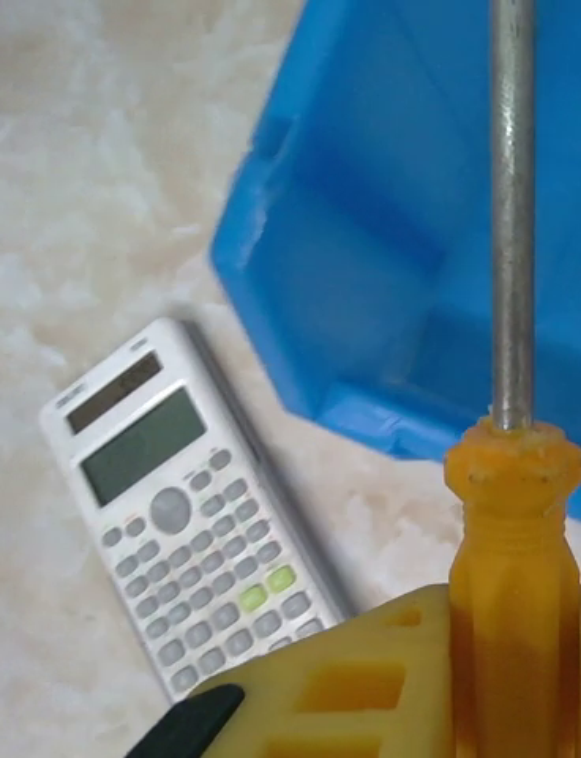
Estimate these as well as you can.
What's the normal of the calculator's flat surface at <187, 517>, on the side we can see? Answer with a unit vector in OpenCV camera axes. x=-0.51, y=-0.10, z=-0.86
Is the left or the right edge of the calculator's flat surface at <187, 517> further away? Left.
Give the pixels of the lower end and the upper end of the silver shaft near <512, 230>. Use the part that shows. <512, 428> and <513, 0>
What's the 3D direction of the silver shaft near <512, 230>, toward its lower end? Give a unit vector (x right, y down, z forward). x=0.05, y=0.99, z=0.16
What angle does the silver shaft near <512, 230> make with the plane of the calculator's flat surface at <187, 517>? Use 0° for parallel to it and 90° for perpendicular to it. 15 degrees.
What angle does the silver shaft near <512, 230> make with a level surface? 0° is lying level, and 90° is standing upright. 14 degrees.
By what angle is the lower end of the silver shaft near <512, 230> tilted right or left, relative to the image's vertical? 0 degrees.
